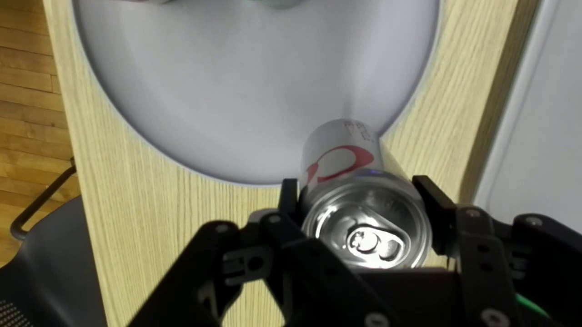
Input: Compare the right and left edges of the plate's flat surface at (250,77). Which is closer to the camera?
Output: right
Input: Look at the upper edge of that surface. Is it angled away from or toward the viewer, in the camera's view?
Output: toward
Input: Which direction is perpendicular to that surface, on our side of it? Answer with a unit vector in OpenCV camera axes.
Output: x=-0.08, y=0.38, z=-0.92
